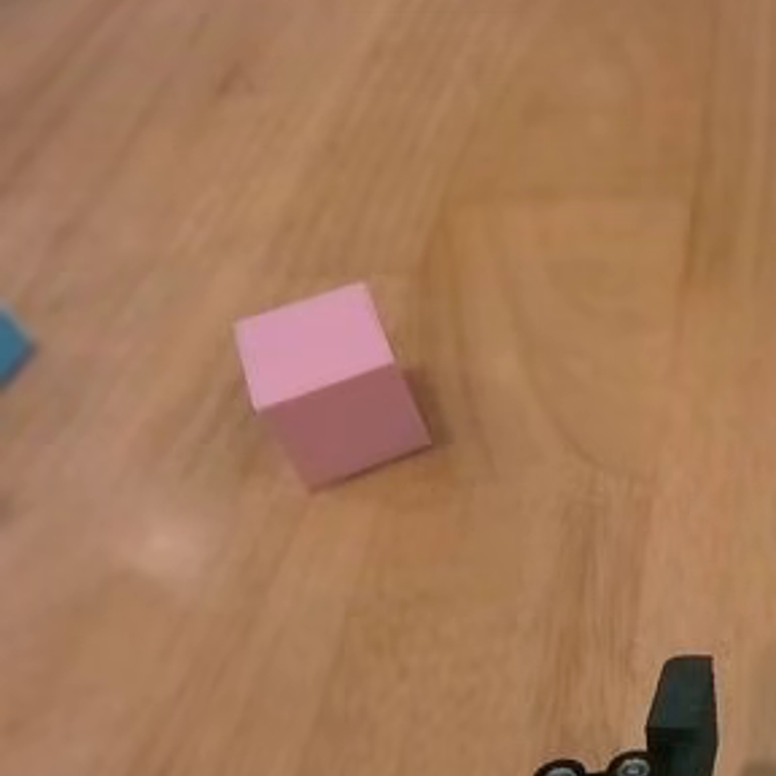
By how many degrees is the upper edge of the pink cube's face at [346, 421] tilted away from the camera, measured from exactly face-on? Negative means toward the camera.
-42

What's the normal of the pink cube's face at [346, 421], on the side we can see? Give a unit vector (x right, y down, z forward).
(0.19, 0.64, -0.74)

